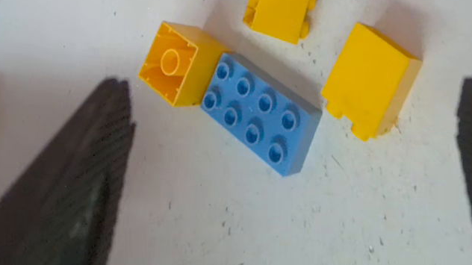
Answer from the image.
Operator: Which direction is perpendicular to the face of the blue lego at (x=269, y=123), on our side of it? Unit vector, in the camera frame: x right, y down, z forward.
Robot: [-0.51, 0.03, -0.86]
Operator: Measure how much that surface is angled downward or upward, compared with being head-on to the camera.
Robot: 2 degrees down.
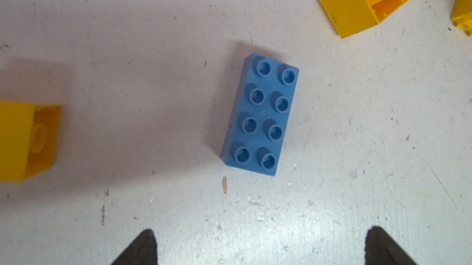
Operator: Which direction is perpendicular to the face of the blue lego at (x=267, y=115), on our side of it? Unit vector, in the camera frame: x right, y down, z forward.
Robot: [0.17, 0.06, -0.98]
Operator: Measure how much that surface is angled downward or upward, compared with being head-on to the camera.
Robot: 0 degrees.
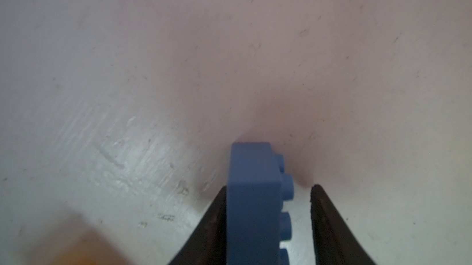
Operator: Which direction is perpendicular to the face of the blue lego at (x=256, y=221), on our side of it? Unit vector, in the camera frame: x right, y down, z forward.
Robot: [-0.02, 0.27, -0.96]
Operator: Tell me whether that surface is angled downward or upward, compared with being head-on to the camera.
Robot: Down.
